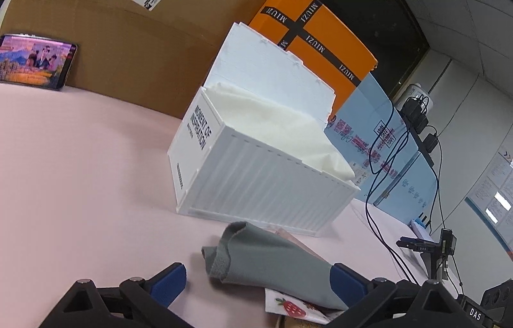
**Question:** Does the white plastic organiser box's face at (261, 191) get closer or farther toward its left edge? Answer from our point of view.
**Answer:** closer

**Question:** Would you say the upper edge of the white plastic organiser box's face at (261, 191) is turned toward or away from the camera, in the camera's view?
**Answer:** toward

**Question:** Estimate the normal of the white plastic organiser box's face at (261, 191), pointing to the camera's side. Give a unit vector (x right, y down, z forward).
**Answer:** (0.36, 0.54, -0.76)

